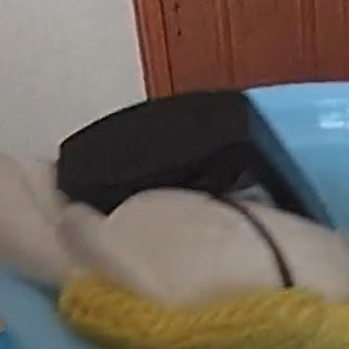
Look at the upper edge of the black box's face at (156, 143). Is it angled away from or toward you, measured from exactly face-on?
away
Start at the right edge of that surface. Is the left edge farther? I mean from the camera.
yep
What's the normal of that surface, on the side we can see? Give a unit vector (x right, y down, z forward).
x=-0.39, y=-0.32, z=-0.87
